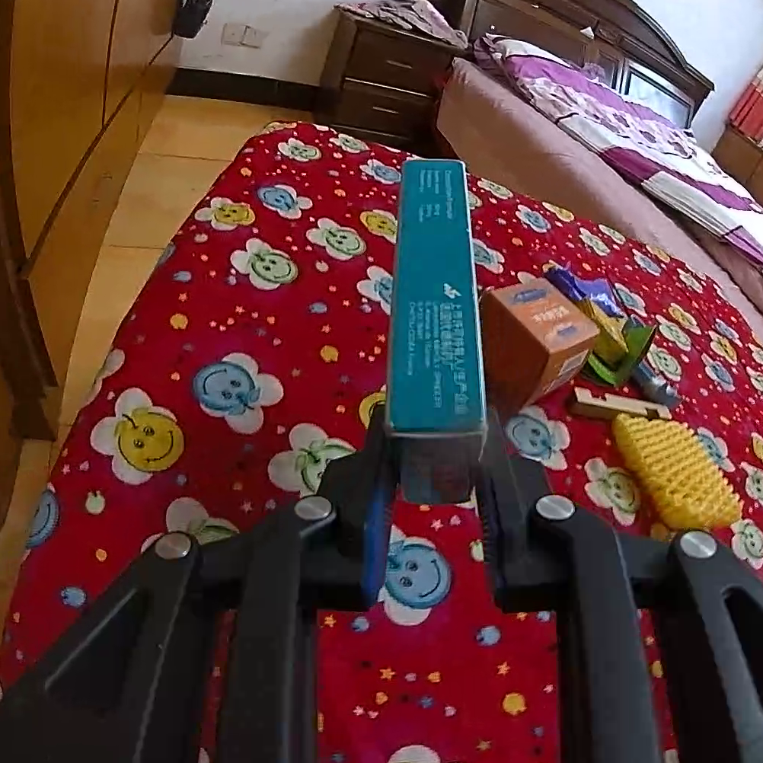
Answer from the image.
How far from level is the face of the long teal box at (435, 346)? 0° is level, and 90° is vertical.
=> 27 degrees.
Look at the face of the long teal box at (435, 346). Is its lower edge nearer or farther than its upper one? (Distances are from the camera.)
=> Nearer.
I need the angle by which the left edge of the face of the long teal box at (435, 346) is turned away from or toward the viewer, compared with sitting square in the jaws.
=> 3 degrees away.
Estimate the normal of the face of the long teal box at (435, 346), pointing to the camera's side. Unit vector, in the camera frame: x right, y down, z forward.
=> [-0.15, -0.47, -0.87]
